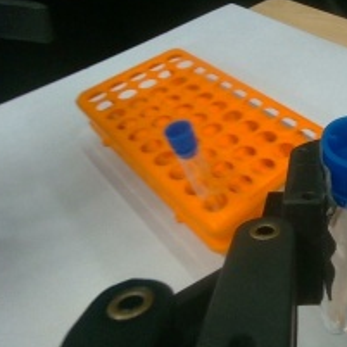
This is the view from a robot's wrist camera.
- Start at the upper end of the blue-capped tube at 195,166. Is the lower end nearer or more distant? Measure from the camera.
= more distant
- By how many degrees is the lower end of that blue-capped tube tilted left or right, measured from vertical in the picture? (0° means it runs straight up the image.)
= 27° right
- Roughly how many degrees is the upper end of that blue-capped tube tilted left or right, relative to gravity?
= 3° left
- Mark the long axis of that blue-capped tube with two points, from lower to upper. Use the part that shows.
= 217,210 and 173,122
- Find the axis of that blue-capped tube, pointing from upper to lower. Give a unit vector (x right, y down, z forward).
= x=0.36, y=0.64, z=0.68
